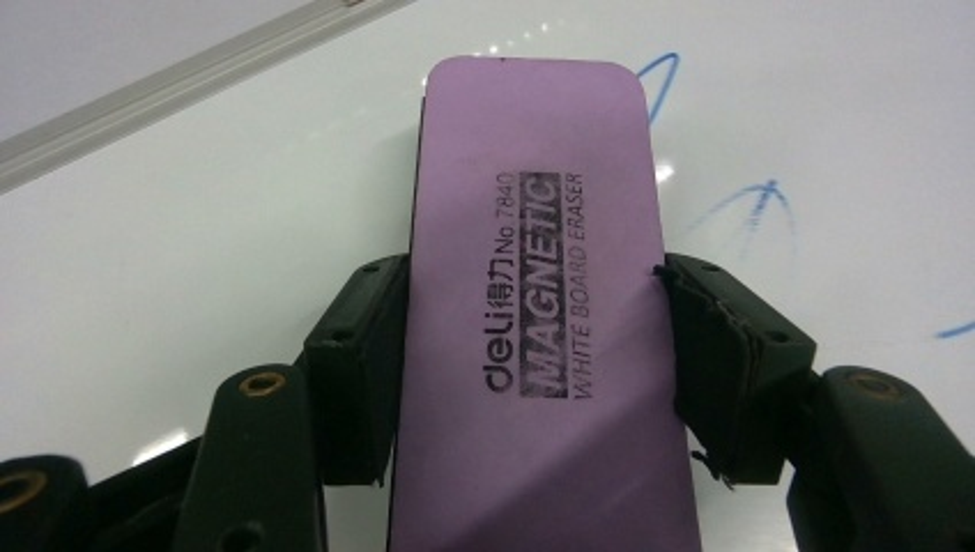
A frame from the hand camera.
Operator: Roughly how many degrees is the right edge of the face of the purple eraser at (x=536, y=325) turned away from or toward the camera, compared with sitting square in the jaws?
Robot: 2° away
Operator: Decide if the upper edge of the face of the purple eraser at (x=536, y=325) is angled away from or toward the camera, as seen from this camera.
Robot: Away
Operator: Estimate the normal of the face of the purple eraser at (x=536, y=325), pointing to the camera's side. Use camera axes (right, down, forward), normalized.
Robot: (0.03, -0.35, -0.94)
